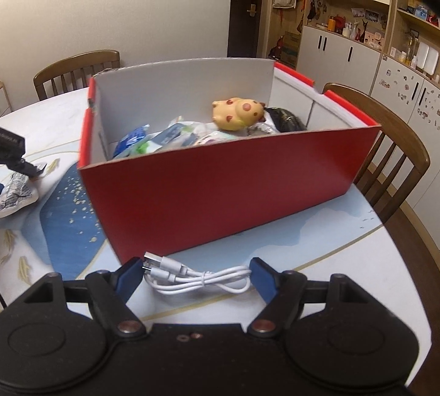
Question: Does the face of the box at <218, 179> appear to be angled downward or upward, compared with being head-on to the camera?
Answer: Downward.

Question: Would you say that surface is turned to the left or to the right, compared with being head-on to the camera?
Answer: To the right.

